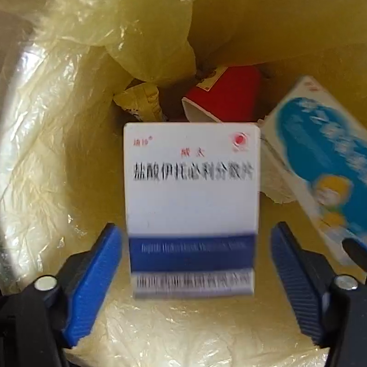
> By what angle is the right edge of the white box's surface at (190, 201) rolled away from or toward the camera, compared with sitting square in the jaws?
Away by 5 degrees.
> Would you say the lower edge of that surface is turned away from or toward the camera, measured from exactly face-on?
Away.
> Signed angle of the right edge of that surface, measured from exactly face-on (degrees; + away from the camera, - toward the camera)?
5
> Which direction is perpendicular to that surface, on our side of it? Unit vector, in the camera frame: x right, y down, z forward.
(0.06, 0.28, -0.96)
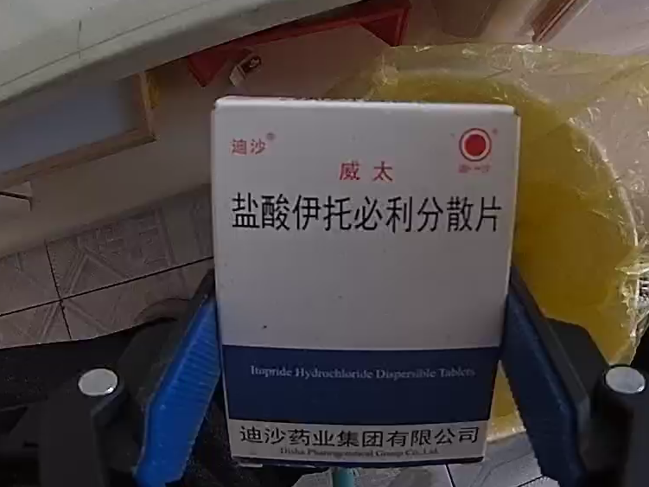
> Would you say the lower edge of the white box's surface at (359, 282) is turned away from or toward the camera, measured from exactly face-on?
Away.
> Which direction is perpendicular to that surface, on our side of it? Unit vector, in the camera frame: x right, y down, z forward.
(-0.03, 0.28, -0.96)
